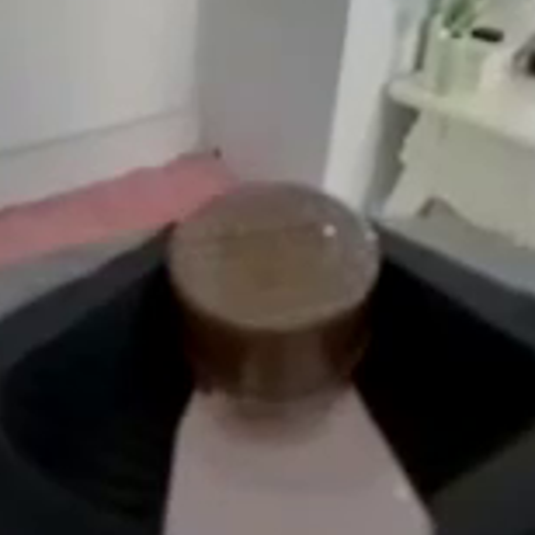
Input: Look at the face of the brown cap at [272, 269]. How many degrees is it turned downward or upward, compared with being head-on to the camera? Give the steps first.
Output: Normal (right, down, forward): [0.04, -0.60, -0.80]
Result: 36° up
